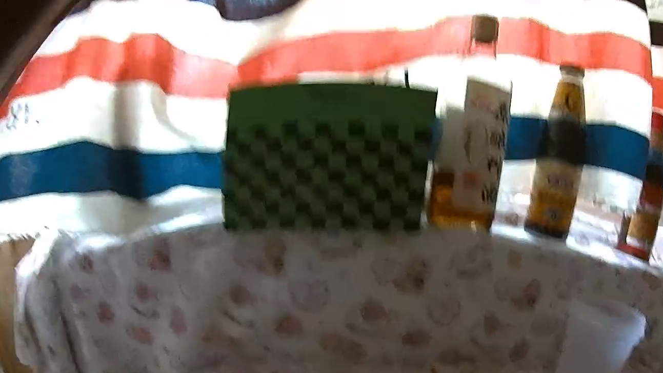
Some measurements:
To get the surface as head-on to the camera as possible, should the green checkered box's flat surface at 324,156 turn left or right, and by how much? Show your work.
Normal (right, down, forward): x=-0.07, y=0.08, z=-0.99
Result: Turn it 6 deg right
